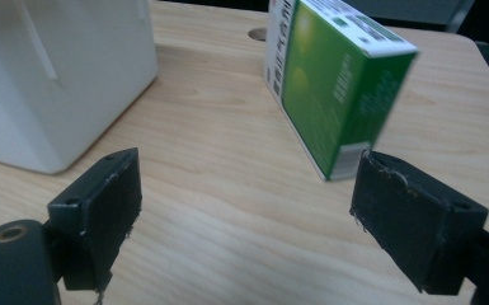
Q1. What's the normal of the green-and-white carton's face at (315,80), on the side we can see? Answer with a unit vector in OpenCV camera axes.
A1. [-0.97, 0.16, -0.20]

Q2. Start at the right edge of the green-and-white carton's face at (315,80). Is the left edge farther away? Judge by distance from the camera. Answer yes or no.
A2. Yes

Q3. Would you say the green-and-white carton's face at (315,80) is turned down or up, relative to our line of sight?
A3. Down

